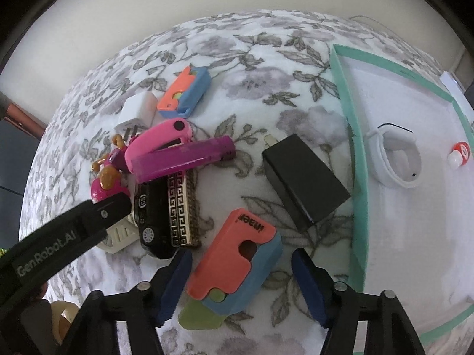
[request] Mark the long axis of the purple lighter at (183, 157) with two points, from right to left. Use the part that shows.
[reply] (234, 144) and (133, 173)
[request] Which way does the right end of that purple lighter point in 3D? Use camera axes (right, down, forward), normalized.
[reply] x=0.82, y=-0.28, z=0.49
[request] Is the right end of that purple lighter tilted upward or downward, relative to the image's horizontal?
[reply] Up
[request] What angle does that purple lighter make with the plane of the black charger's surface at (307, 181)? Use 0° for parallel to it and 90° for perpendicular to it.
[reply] 30 deg
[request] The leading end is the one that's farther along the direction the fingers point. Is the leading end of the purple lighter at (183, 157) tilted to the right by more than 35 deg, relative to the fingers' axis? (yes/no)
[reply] Yes
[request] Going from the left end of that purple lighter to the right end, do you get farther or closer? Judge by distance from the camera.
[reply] Farther
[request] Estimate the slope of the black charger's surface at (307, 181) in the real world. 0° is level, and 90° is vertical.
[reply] 4 deg
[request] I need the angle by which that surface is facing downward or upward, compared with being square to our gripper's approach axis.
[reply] 32 deg up
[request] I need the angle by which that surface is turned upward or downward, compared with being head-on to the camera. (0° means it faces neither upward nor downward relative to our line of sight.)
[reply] 24 deg up
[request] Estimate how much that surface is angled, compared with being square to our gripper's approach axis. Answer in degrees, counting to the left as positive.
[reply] 14
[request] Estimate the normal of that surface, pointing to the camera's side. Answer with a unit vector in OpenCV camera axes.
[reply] x=-0.22, y=-0.41, z=-0.88
